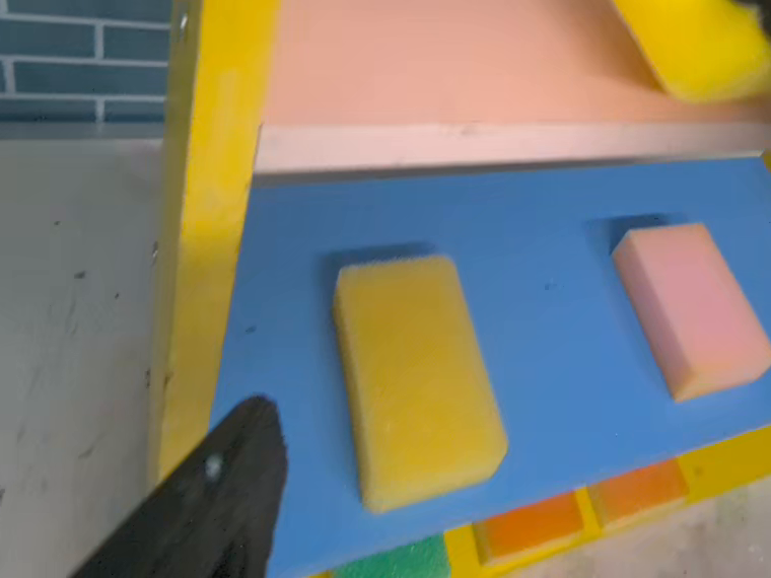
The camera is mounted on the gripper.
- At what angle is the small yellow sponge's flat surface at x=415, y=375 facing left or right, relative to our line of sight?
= right by 11 deg
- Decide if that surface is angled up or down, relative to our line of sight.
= up
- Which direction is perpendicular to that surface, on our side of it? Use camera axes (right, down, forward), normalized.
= x=0.15, y=-0.50, z=-0.85
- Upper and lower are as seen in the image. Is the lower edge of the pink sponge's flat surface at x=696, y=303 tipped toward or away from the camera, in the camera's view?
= toward
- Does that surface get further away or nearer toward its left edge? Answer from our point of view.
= nearer
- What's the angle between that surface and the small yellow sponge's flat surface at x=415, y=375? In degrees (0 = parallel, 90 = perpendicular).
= 3 deg
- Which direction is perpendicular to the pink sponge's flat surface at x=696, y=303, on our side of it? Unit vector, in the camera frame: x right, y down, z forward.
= x=0.19, y=-0.53, z=-0.83
